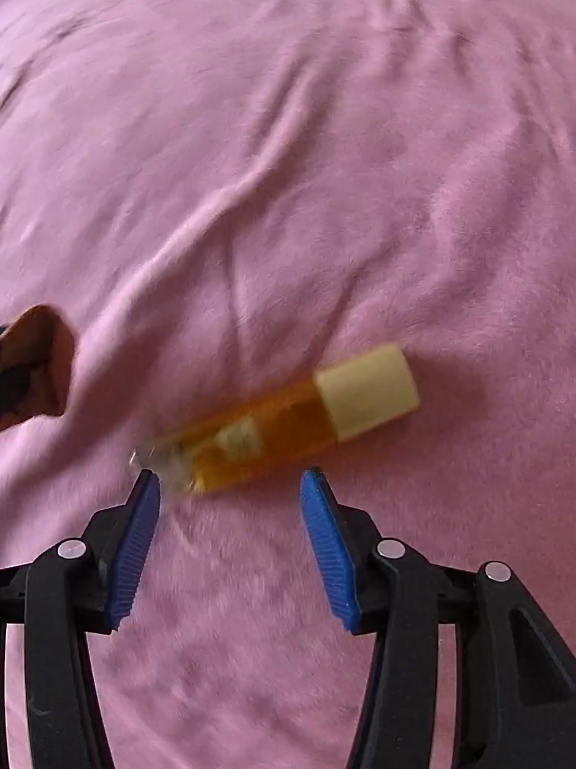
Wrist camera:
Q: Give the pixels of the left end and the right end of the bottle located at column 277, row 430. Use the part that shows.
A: column 139, row 482 and column 412, row 372
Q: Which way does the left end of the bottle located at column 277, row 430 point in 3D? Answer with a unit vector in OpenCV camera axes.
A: x=-0.92, y=0.39, z=0.07
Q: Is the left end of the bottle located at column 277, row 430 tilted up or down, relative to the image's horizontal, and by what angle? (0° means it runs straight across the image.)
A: 22° down.
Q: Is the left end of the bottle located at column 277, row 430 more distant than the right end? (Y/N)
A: Y
